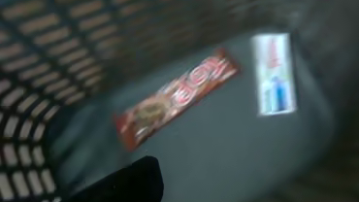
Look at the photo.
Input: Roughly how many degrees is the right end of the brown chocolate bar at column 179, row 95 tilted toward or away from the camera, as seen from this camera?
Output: away from the camera by 1 degree
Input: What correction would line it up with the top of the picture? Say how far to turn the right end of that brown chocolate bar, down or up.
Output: turn it down by 35 degrees
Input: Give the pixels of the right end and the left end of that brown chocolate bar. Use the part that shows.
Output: column 231, row 58 and column 119, row 137
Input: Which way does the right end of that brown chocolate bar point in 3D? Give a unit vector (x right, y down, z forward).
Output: [0.80, -0.60, 0.01]
